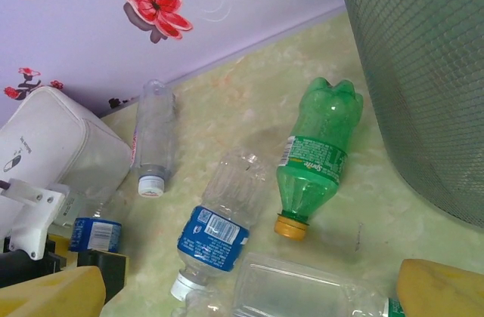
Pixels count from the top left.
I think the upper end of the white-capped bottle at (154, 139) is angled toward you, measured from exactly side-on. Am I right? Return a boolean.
false

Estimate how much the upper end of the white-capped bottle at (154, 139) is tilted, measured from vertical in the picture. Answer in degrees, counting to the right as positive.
2

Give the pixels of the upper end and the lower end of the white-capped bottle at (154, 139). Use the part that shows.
(156, 80) and (153, 197)

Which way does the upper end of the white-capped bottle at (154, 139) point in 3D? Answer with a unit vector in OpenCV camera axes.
(-0.11, -0.87, 0.47)

